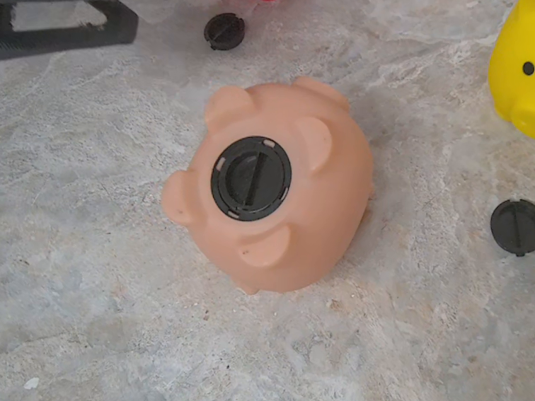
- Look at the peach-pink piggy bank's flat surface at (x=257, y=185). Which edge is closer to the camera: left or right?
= right
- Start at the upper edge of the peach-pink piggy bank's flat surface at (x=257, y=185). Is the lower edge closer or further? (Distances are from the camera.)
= closer
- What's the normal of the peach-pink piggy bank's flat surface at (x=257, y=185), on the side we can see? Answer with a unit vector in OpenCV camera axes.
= x=-0.33, y=-0.25, z=-0.91
